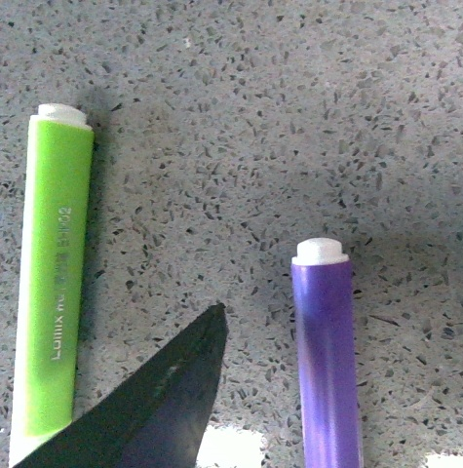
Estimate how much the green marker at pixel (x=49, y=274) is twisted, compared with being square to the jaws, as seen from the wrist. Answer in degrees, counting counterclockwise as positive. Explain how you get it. Ends: upper (x=61, y=104); lower (x=36, y=459)
Axis, lower to upper (right, down, forward): (0.09, -0.99, -0.06)
Fingers: (0.17, -0.49, 0.86)
Result: -5
